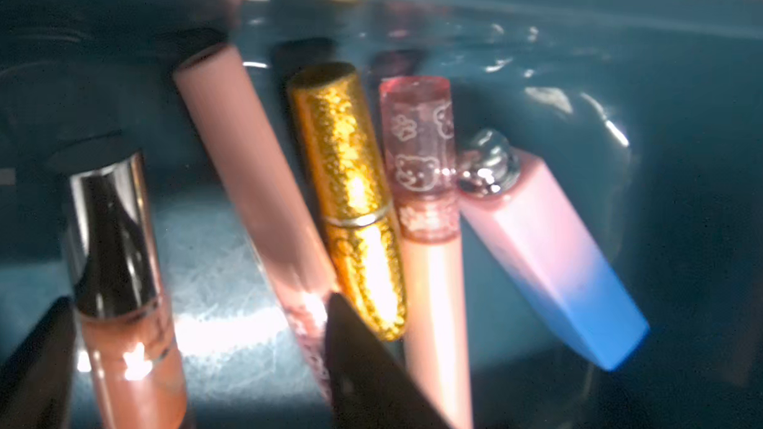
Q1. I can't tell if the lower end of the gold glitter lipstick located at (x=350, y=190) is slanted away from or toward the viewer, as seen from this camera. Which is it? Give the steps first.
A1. Ends: lower (x=386, y=340); upper (x=320, y=64)
Axis, upper to lower (right, down, forward): [0.15, 0.85, 0.50]
Result: away

